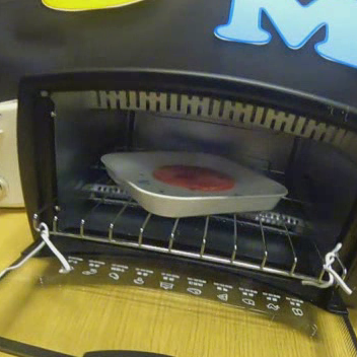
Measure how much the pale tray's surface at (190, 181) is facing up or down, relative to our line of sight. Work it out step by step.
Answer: Normal (right, down, forward): (0.12, -0.90, -0.41)
Result: Up by 65°.
